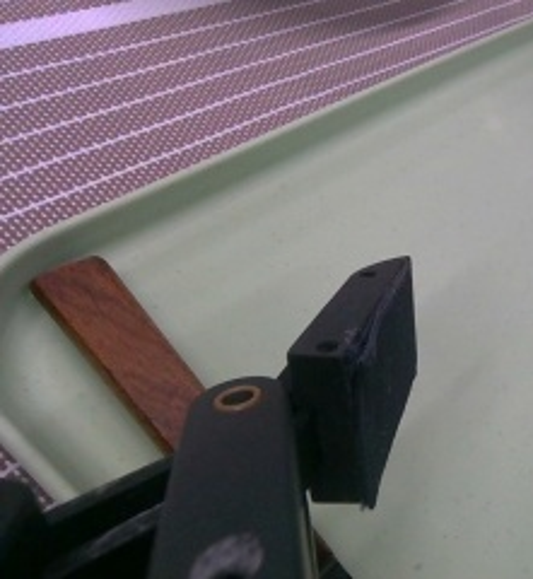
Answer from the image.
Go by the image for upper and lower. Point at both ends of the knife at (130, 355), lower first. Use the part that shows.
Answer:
(194, 436) and (61, 265)
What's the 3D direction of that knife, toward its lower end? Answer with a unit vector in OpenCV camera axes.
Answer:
(0.55, 0.70, -0.46)
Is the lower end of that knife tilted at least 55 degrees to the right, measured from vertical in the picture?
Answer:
No
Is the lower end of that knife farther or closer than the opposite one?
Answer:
Closer
